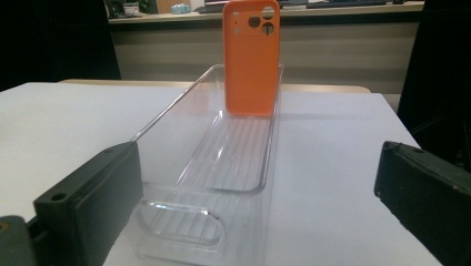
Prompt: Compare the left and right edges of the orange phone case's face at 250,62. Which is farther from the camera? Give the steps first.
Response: Normal (right, down, forward): [-0.20, 0.29, -0.94]
Result: left

